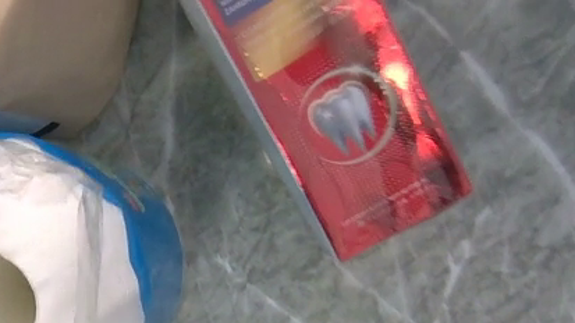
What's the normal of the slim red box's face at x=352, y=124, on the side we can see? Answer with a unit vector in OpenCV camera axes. x=0.06, y=-0.11, z=-0.99
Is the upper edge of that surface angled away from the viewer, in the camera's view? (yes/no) Yes
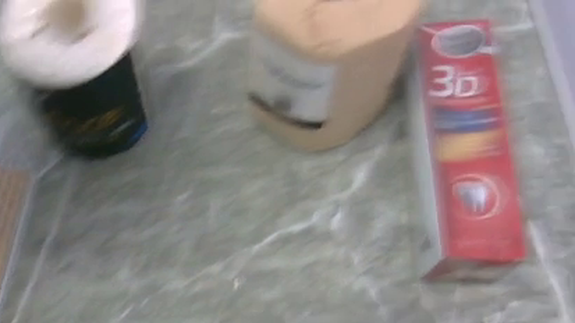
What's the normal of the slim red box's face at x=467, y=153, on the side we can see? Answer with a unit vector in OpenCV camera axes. x=0.14, y=-0.54, z=-0.83
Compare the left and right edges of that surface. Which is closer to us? Left
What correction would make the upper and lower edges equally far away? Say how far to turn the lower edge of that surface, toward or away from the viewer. Turn it 35° away from the viewer
